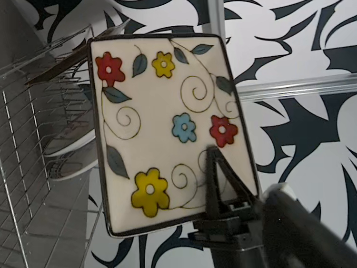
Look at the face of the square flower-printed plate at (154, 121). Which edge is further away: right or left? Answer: the right edge
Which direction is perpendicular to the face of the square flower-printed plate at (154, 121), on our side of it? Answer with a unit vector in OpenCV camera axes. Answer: [0.52, -0.10, -0.85]
